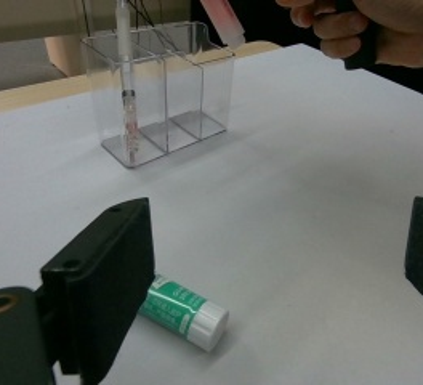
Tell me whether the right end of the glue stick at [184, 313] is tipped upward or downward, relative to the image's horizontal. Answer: down
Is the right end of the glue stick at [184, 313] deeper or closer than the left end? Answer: closer
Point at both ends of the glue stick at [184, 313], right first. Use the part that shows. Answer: [222, 334] and [146, 291]
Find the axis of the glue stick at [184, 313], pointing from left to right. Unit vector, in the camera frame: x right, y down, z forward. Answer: x=0.85, y=0.38, z=-0.37
